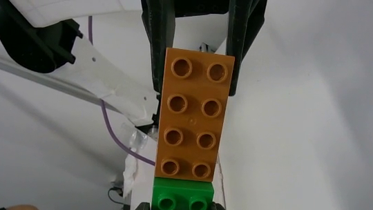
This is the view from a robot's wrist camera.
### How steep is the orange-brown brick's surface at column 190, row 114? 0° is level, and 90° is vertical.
69 deg

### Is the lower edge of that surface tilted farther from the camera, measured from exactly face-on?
yes

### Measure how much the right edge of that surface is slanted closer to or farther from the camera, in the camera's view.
2 deg closer to the camera

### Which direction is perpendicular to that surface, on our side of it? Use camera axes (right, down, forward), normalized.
(-0.04, 0.14, -0.99)

